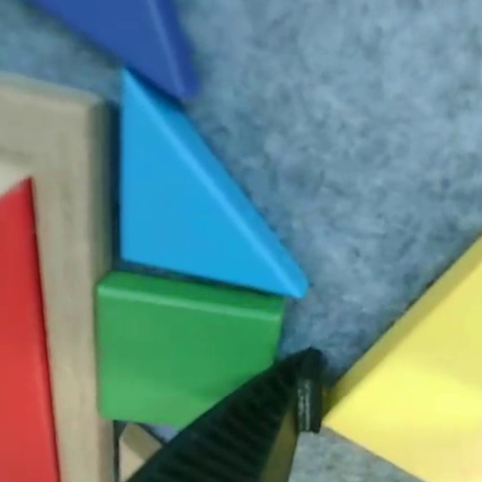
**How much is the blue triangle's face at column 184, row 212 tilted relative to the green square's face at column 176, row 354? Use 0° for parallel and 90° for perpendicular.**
1 deg

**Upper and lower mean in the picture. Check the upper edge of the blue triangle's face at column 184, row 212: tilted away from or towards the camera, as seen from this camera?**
towards

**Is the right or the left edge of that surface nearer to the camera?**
right

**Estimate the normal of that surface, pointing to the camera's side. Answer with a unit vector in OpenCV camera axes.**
x=-0.22, y=0.43, z=-0.88

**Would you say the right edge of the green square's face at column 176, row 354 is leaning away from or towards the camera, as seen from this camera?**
towards

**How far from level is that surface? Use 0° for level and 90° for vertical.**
1 deg

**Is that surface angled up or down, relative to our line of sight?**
down

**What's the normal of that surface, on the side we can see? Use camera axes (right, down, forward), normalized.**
x=-0.23, y=0.44, z=-0.87

